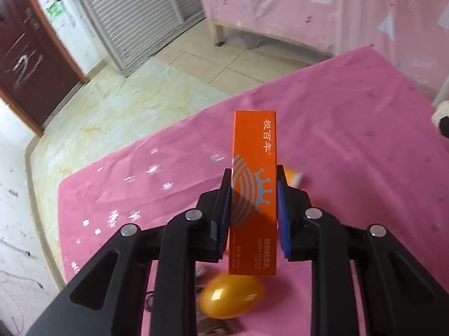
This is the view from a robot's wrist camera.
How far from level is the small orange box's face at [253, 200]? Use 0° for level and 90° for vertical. 14°
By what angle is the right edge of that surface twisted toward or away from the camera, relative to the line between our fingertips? 3° toward
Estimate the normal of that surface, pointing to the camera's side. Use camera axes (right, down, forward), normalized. x=-0.17, y=-0.18, z=-0.97
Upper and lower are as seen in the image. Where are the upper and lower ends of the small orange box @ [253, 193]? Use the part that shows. [254, 110] and [253, 275]
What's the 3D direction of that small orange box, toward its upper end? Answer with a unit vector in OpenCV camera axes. x=0.04, y=-0.98, z=0.18
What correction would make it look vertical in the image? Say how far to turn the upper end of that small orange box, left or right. 0°
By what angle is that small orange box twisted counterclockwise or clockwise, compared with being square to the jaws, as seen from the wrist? 0°
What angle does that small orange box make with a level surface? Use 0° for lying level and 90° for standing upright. 13°
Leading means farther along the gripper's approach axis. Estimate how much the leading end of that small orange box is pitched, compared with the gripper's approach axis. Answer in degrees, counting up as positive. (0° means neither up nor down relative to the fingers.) 52
